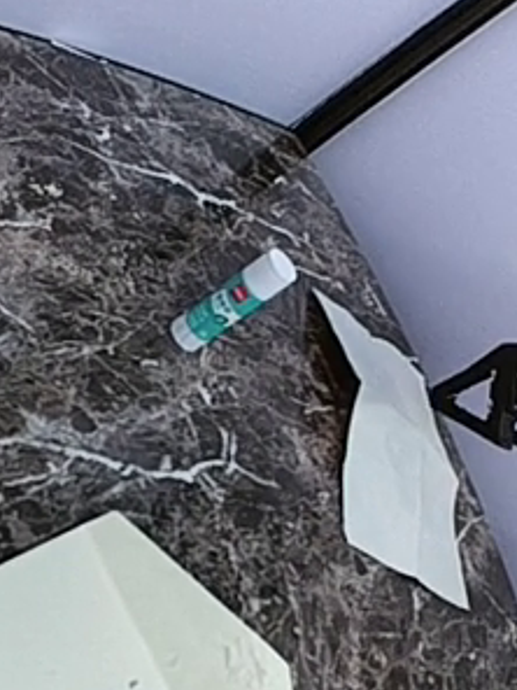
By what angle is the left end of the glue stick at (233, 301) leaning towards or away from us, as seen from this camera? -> Away by 27 deg
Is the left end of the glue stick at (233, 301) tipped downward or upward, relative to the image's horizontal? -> Down
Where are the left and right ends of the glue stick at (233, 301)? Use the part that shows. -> (176, 342) and (291, 261)
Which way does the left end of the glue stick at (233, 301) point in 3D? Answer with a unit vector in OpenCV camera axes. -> x=-0.75, y=0.48, z=0.46
